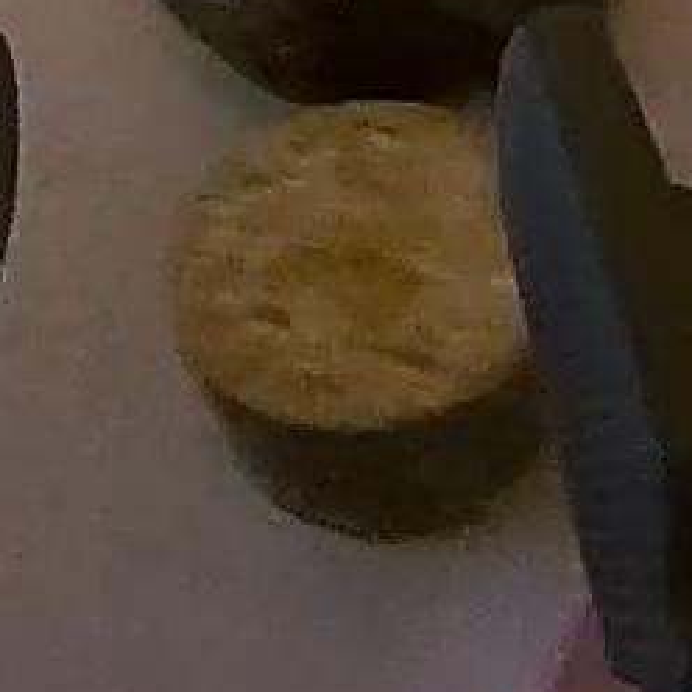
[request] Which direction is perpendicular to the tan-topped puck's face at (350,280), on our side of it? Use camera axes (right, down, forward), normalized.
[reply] (-0.19, -0.37, -0.91)
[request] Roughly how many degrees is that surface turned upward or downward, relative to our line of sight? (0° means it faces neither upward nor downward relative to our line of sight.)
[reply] 25 degrees up
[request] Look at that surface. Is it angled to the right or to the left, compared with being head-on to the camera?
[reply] left
